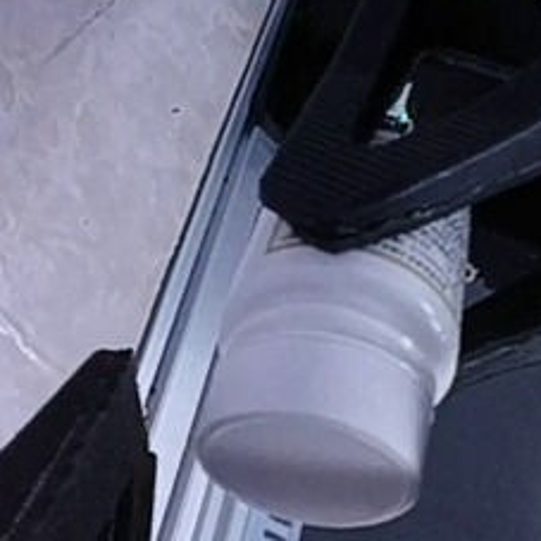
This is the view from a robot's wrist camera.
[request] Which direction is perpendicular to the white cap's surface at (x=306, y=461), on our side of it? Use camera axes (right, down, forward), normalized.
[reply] x=-0.22, y=0.63, z=-0.74
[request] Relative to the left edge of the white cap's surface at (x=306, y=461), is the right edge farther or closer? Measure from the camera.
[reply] closer
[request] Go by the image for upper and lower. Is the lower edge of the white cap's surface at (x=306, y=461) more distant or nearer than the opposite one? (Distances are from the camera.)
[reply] more distant
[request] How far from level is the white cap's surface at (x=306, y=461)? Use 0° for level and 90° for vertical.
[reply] 79°
